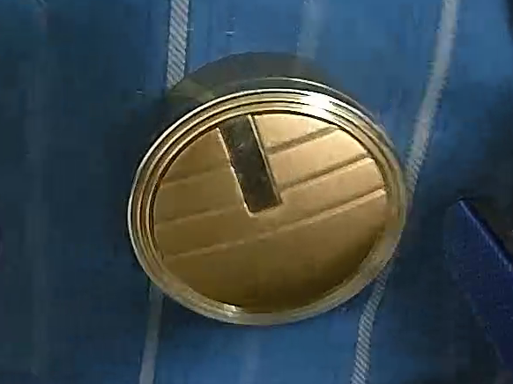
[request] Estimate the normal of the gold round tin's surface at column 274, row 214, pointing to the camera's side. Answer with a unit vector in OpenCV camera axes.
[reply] x=0.09, y=0.46, z=-0.88
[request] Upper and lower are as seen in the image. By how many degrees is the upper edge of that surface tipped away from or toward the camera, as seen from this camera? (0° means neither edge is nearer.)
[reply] 30° toward the camera
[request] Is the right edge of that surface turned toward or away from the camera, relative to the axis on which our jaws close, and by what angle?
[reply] 1° away from the camera
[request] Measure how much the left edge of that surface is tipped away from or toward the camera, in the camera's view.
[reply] 8° toward the camera
